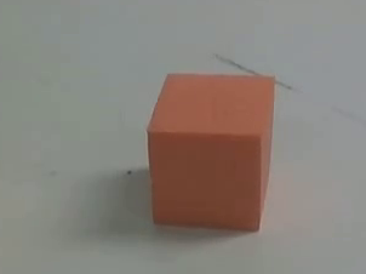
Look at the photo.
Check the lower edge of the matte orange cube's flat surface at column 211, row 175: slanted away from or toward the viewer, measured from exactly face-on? away
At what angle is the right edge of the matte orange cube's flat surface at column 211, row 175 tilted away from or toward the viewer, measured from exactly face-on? toward by 11°
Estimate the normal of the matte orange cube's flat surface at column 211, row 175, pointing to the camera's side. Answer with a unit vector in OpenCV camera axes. x=-0.17, y=0.55, z=-0.82
